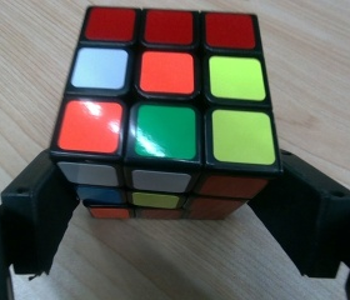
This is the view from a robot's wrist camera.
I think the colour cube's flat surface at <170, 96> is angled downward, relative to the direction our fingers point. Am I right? No.
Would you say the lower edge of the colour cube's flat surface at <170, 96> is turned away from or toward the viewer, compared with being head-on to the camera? Toward the viewer.
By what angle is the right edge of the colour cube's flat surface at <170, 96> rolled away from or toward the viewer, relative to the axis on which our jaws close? Toward the viewer by 2 deg.
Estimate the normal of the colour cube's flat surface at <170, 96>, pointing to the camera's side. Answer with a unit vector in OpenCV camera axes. [0.11, -0.39, -0.91]
